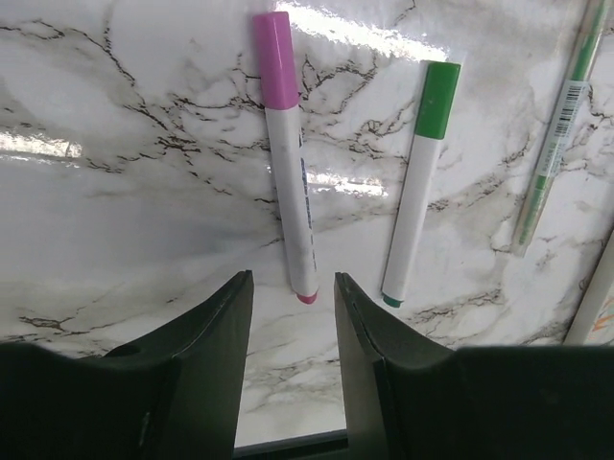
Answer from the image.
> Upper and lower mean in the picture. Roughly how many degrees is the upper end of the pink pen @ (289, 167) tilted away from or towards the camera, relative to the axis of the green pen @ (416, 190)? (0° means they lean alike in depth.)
7° towards the camera
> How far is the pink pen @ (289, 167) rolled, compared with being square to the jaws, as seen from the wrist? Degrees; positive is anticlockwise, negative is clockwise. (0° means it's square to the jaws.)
5
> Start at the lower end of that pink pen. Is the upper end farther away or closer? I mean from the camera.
closer
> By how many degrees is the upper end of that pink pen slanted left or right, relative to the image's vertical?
8° left
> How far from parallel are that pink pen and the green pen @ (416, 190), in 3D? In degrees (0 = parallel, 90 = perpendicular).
12°
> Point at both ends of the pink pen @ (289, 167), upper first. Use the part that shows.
(268, 11) and (307, 304)
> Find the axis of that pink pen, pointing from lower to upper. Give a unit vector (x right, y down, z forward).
x=-0.09, y=-0.81, z=-0.58
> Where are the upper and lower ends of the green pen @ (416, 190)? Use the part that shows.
(445, 62) and (389, 306)
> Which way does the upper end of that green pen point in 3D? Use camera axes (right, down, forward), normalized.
x=0.07, y=-0.88, z=-0.48
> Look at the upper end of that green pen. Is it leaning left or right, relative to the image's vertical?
right
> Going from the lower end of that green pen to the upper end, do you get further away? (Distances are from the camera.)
no
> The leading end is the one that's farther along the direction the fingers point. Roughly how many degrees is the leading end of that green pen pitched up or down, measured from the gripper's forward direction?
69° up
